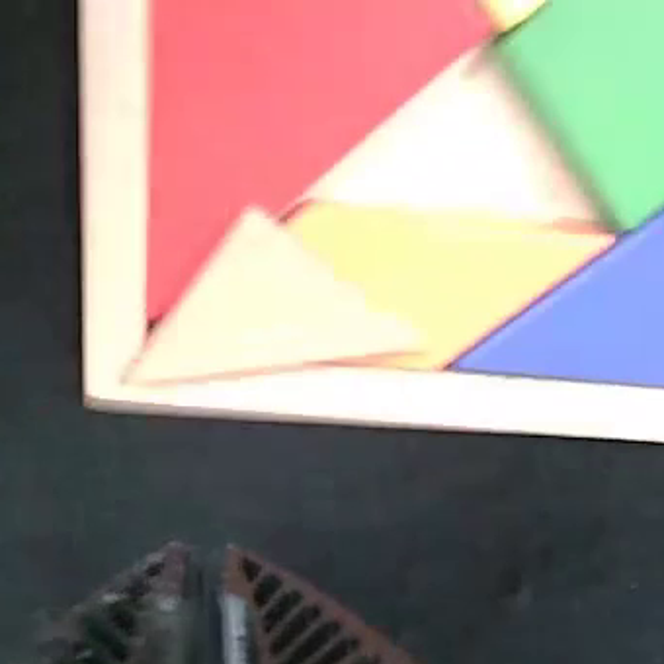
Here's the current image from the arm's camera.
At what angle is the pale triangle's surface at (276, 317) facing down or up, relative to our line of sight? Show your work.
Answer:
Normal (right, down, forward): [0.10, 0.28, -0.95]
Result: 15 degrees down
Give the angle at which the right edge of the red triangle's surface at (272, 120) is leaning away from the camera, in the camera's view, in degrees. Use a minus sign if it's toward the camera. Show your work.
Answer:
Normal (right, down, forward): [0.09, 0.28, -0.96]
Result: 2
